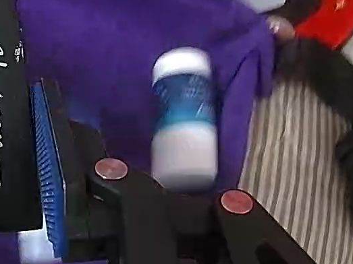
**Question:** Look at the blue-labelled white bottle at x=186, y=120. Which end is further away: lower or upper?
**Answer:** The upper end.

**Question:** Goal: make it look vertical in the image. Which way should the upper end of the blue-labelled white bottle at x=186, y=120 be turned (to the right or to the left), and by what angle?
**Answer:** 0°.

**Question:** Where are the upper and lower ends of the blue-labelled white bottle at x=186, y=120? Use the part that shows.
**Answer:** x=184, y=48 and x=183, y=192

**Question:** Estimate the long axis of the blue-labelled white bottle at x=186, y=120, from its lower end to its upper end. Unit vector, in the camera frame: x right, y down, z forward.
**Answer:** x=-0.01, y=-0.91, z=0.42

